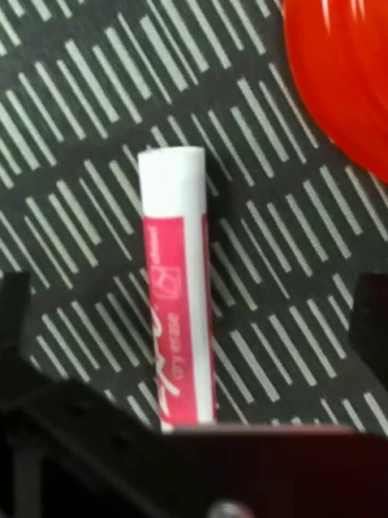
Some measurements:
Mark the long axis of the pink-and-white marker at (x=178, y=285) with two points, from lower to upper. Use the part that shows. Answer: (x=189, y=429) and (x=168, y=147)
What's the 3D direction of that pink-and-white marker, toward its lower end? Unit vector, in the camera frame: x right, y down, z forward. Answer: [0.06, 0.97, 0.24]
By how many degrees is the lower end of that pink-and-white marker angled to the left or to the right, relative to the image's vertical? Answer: 4 deg right
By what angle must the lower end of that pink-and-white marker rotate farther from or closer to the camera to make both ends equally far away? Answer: Turn it 17 deg closer to the camera
